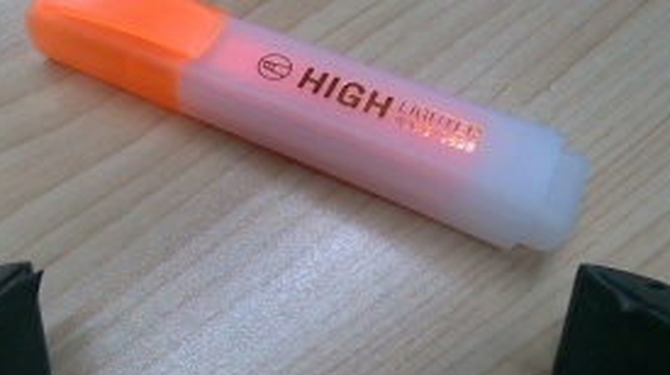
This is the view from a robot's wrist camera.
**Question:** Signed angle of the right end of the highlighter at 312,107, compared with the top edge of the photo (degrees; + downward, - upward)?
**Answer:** 20

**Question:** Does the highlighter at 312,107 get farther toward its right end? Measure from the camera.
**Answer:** No.

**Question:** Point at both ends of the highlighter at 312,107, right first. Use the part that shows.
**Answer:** 583,207 and 29,4

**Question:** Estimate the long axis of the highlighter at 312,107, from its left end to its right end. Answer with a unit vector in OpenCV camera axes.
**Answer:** x=0.92, y=0.37, z=-0.12

